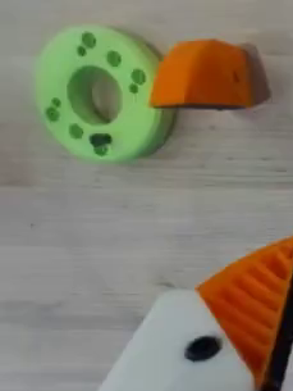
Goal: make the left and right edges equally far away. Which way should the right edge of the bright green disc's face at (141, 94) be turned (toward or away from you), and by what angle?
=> turn it 34° away from me
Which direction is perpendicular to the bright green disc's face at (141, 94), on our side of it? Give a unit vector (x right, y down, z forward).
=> (-0.56, 0.17, -0.81)
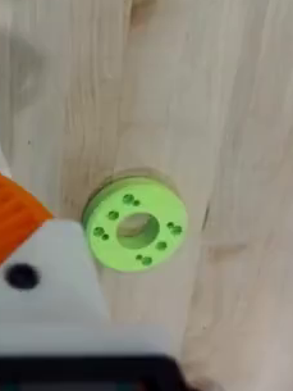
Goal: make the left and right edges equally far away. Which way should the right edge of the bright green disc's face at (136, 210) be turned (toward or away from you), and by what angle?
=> turn it 25° toward me
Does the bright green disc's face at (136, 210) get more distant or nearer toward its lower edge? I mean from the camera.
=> more distant
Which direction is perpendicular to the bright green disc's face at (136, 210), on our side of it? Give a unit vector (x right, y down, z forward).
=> (0.39, 0.44, -0.81)
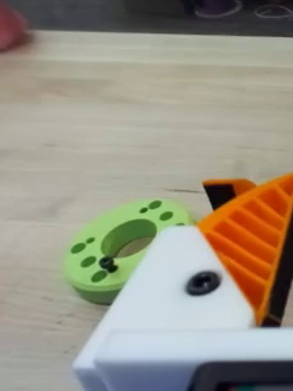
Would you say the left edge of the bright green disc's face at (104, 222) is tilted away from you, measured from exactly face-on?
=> yes
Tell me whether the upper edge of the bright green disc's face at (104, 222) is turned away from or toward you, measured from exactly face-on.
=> away
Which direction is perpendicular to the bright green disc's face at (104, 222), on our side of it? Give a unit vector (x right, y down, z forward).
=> (-0.35, -0.73, -0.59)
